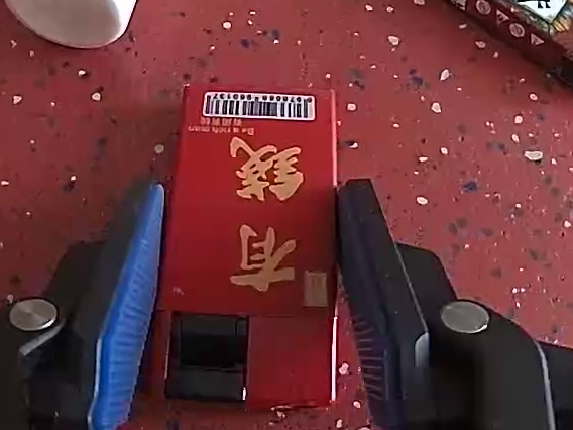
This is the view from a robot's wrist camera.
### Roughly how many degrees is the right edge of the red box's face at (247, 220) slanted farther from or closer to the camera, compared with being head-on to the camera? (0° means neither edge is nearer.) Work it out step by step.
Normal (right, down, forward): [0.08, -0.40, -0.91]
Result: Farther from the camera by 1°

